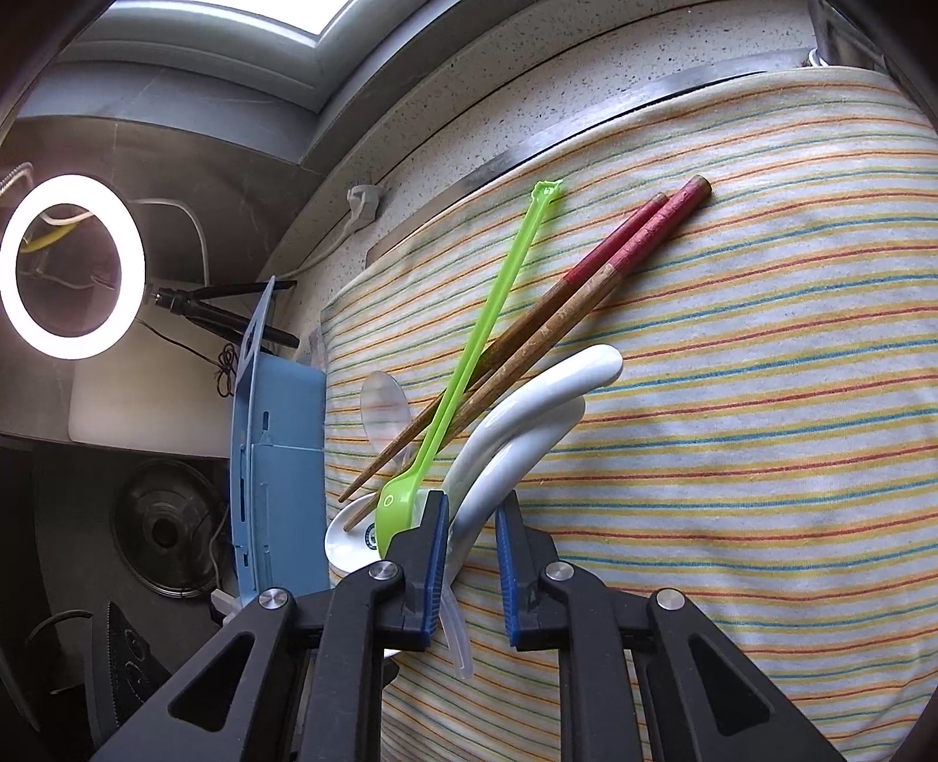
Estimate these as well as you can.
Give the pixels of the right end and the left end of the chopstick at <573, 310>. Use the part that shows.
<706, 180> and <437, 443>
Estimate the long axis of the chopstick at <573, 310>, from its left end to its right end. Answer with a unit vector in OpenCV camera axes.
x=0.64, y=-0.66, z=-0.39
